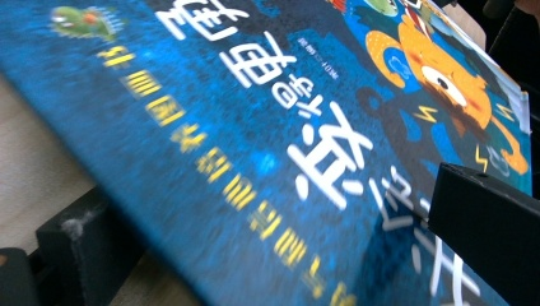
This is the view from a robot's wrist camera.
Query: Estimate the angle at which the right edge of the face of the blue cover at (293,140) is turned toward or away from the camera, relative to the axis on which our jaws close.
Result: 24° away from the camera
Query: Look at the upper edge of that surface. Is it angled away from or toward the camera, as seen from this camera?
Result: away from the camera
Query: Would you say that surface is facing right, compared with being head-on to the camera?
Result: yes
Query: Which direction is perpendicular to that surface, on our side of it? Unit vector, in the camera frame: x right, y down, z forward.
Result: x=0.40, y=-0.47, z=-0.79
